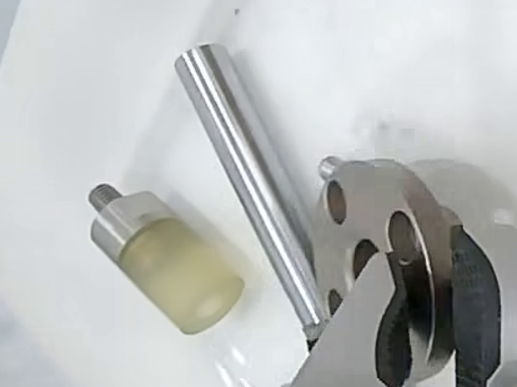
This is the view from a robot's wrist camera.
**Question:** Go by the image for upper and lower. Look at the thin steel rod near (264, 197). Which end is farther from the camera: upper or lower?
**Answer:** the upper end

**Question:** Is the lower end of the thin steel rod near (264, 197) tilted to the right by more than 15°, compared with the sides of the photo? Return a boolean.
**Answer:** true

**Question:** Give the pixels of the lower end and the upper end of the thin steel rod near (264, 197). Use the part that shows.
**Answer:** (326, 334) and (195, 47)

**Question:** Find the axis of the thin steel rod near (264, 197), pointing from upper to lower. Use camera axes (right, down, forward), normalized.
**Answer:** x=0.37, y=0.90, z=-0.21

